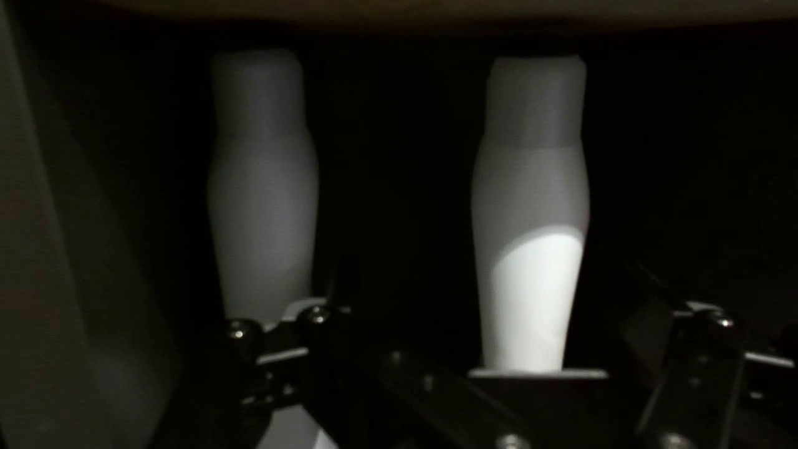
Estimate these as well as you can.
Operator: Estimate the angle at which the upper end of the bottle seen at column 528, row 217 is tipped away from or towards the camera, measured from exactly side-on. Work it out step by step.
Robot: Ends: upper column 536, row 56; lower column 520, row 374
Axis, lower to upper (right, down, forward): x=0.04, y=-1.00, z=-0.04
Result: 1 deg towards
